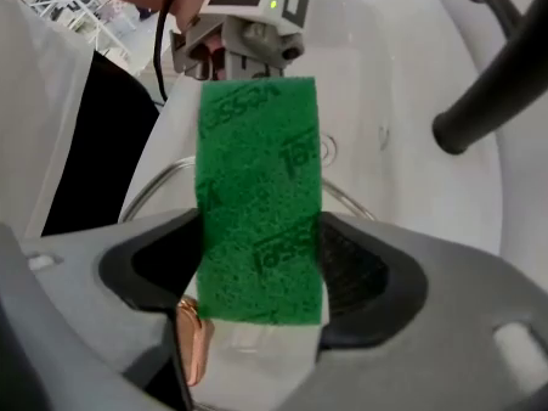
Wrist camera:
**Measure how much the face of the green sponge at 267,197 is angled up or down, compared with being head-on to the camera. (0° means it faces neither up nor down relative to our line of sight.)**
13° down

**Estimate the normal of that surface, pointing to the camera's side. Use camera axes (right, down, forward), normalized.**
x=-0.03, y=0.26, z=-0.97

